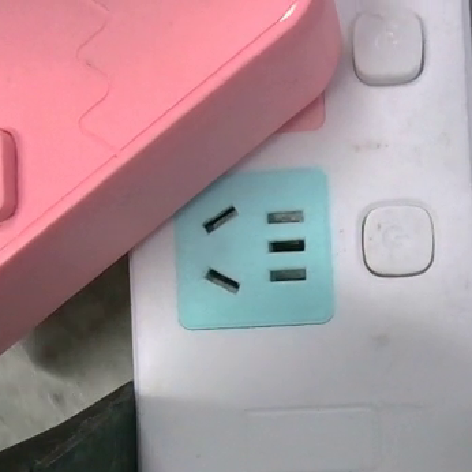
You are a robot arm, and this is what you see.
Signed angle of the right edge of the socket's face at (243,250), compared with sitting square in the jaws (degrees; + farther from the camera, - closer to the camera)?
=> 0
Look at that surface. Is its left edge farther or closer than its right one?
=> farther
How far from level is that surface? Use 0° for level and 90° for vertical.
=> 3°
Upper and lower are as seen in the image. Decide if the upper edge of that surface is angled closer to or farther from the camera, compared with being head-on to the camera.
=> farther from the camera
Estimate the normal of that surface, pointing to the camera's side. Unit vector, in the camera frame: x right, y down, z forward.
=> x=-0.19, y=-0.18, z=-0.96
